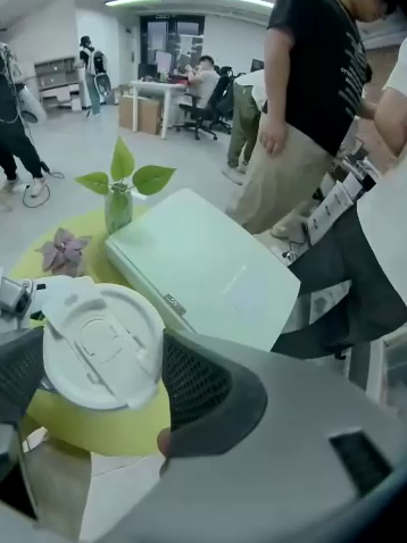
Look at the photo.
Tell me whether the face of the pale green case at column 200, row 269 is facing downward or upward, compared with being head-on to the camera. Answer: upward
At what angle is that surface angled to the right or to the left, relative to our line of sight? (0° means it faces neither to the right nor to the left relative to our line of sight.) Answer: to the right by 27°
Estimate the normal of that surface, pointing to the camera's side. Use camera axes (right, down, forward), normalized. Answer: [0.42, -0.43, -0.80]
